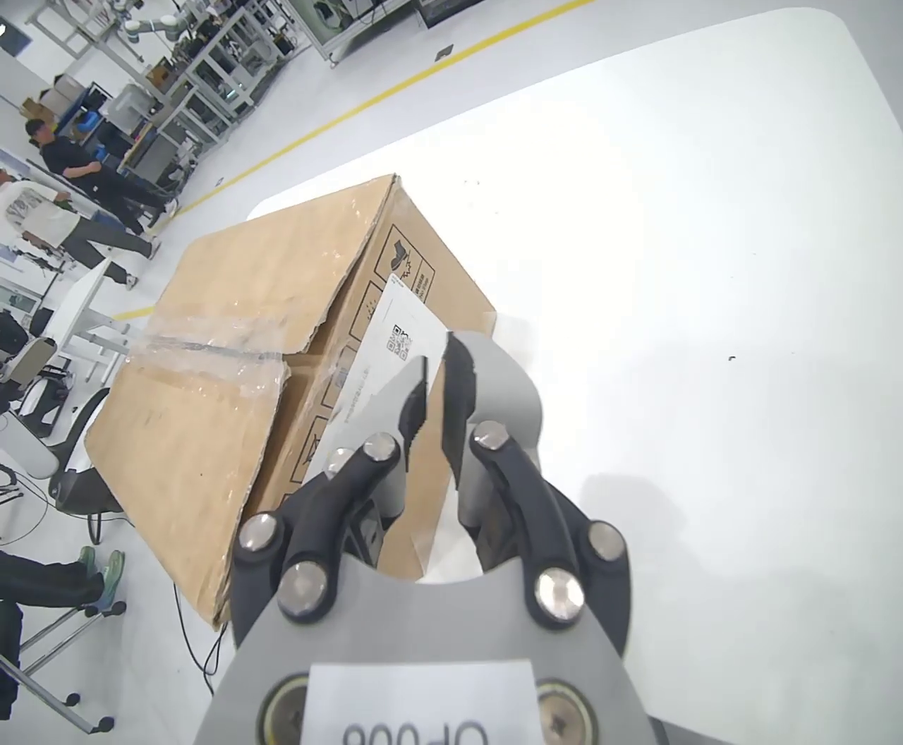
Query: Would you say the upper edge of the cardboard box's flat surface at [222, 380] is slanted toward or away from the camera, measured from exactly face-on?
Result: Away.
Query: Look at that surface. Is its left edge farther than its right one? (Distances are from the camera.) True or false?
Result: True.
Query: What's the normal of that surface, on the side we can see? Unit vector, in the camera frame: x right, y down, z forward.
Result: [-0.47, -0.33, -0.82]
